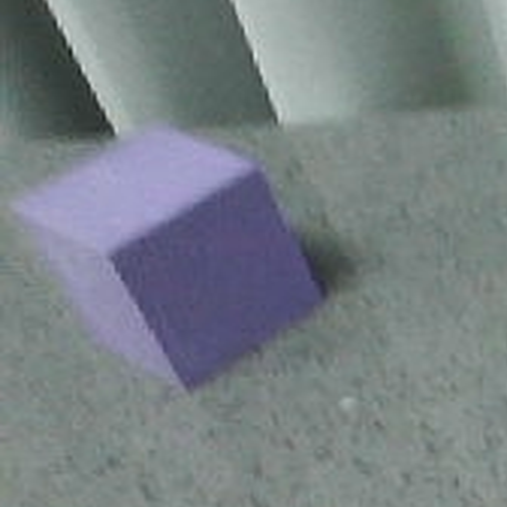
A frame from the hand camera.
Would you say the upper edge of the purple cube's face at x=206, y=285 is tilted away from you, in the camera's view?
no

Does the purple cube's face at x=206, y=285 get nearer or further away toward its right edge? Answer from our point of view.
further away

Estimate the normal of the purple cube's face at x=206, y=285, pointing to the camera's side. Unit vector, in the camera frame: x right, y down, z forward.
x=0.54, y=0.25, z=-0.81

